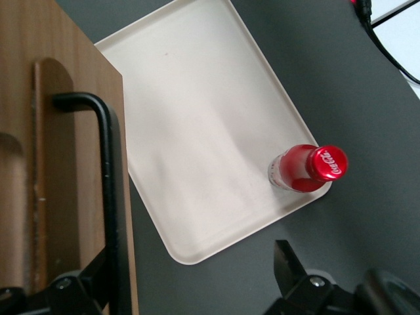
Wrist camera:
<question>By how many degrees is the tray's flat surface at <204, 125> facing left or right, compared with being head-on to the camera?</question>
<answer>Left by 6°.</answer>
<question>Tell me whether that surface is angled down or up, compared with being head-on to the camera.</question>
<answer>Up.</answer>
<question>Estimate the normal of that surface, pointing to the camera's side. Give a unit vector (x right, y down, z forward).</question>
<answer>x=-0.08, y=-0.09, z=-0.99</answer>
